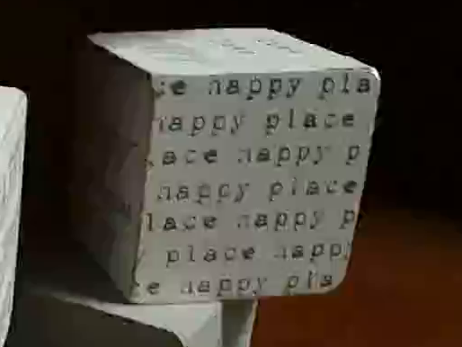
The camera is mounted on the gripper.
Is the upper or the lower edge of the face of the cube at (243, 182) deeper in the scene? the lower edge
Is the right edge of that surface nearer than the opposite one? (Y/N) N
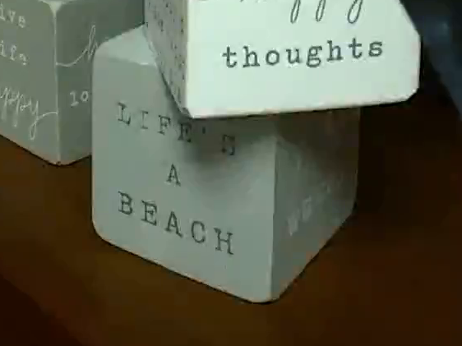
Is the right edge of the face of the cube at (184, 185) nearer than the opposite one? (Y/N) Y
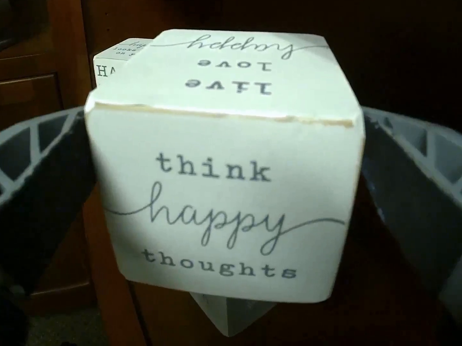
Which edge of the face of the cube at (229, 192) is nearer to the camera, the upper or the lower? the upper edge
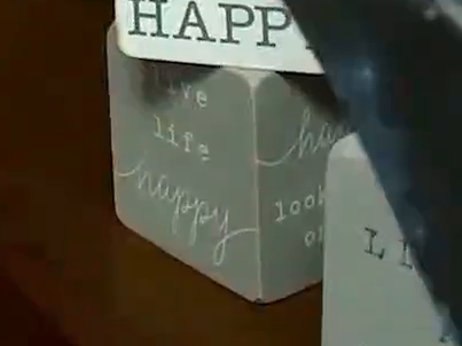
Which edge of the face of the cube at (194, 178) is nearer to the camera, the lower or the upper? the upper edge
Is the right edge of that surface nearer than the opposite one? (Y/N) Y
